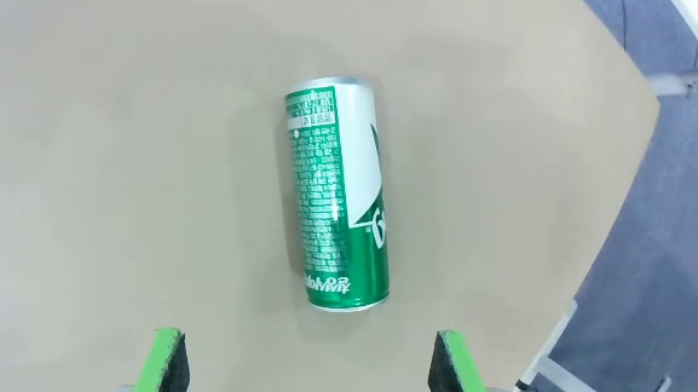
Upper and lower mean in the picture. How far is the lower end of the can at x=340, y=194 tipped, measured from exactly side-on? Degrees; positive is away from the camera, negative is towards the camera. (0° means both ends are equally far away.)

5

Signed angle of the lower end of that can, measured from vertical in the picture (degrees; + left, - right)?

-5

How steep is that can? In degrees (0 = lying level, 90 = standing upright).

1 degree

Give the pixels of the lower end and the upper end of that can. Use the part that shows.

x=349, y=311 and x=329, y=77

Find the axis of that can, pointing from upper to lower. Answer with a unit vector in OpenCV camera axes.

x=0.08, y=0.99, z=0.09

